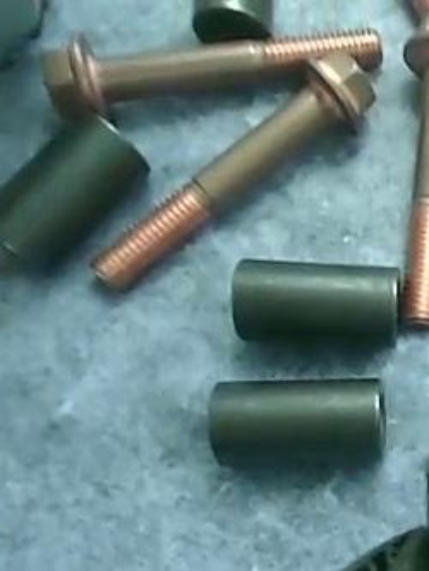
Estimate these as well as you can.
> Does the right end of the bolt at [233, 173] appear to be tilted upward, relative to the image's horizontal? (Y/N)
Y
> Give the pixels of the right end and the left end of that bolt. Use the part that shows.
[362, 70] and [99, 279]
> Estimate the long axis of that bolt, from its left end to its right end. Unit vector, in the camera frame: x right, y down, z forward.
(0.75, -0.66, -0.03)
